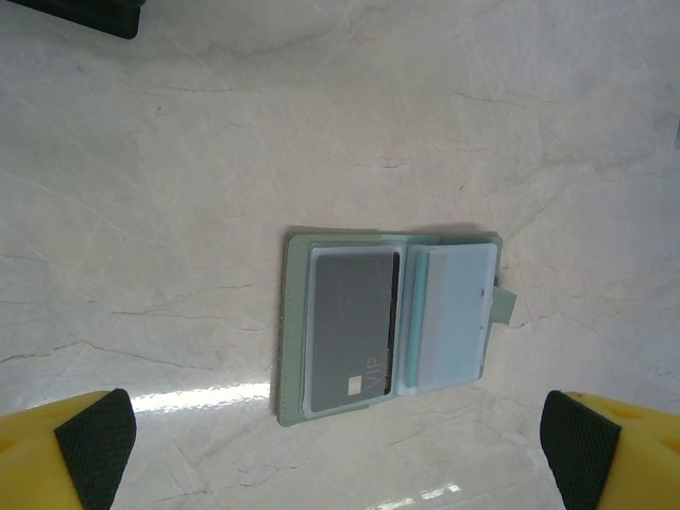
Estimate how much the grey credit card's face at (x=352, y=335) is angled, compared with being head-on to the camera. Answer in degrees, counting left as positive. -31
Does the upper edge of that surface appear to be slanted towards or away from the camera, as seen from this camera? towards
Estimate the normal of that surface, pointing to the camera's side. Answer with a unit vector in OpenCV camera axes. [0.47, 0.14, -0.87]
